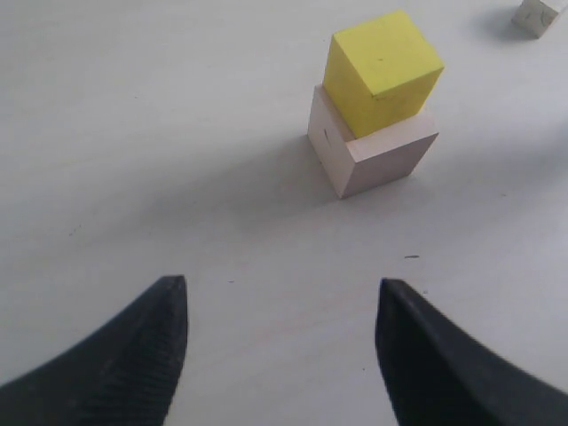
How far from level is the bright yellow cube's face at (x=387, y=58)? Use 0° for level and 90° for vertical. 2°
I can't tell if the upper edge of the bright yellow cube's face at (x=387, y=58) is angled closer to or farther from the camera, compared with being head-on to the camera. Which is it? farther
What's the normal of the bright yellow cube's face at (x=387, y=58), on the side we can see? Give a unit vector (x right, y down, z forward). (0.04, -0.34, -0.94)
